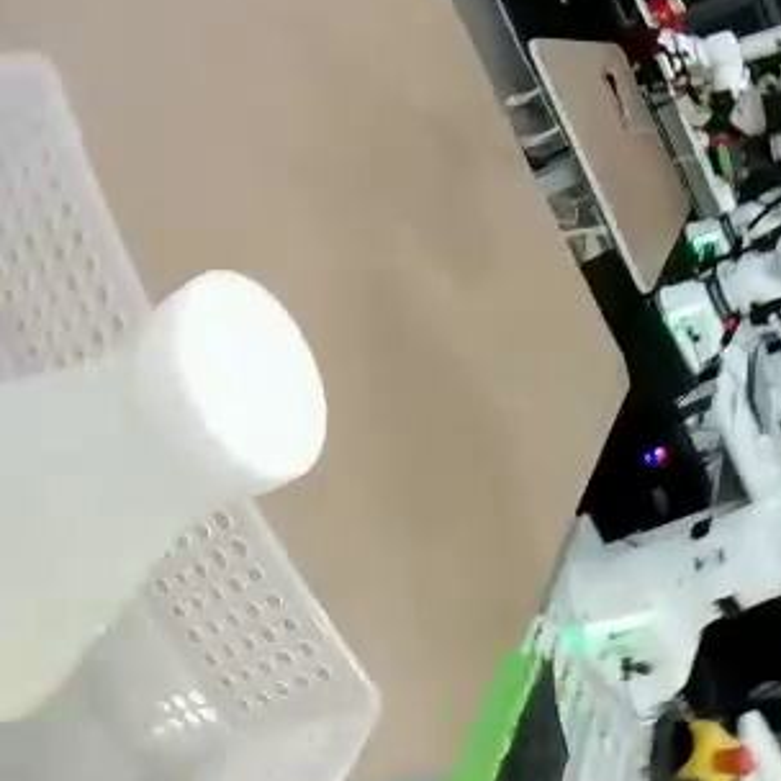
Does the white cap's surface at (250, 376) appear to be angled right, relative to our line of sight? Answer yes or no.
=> Yes
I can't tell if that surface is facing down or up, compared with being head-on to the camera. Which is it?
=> Up
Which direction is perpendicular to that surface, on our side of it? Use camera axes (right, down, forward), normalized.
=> x=0.78, y=-0.39, z=-0.49
